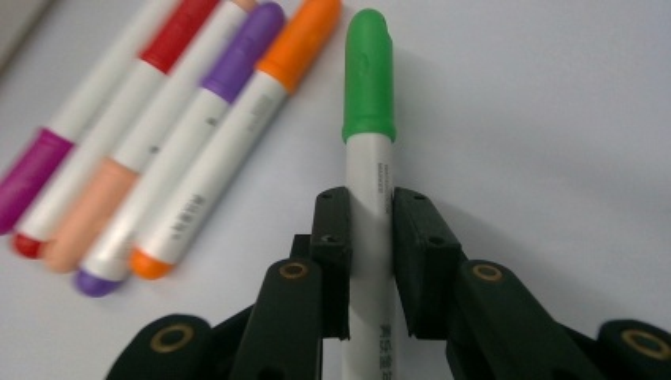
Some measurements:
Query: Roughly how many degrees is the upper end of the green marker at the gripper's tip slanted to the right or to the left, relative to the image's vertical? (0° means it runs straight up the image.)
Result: 1° left
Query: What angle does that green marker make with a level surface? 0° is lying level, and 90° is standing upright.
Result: 0°
